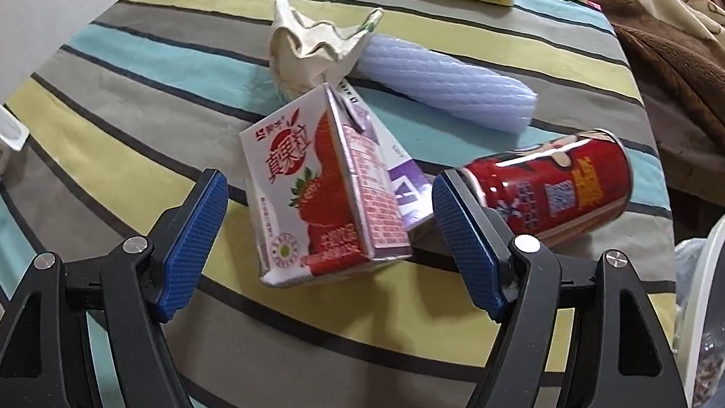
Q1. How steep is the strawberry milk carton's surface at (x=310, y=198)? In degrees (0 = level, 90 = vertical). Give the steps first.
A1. Normal (right, down, forward): [-0.46, -0.08, -0.88]
Up: [0.01, -0.46, -0.89]
Result: 35 degrees

